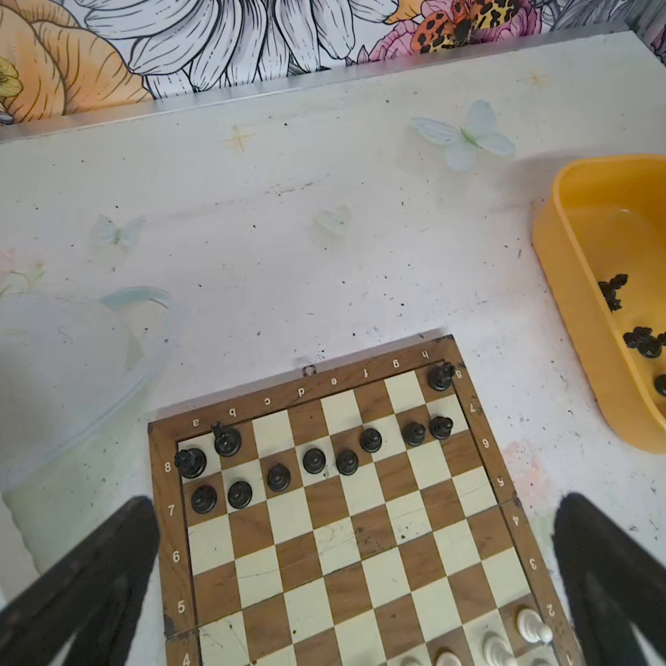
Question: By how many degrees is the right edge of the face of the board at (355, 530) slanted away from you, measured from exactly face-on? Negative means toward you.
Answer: 6

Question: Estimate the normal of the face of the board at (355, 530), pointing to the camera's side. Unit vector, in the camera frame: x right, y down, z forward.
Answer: (0.05, -0.36, -0.93)

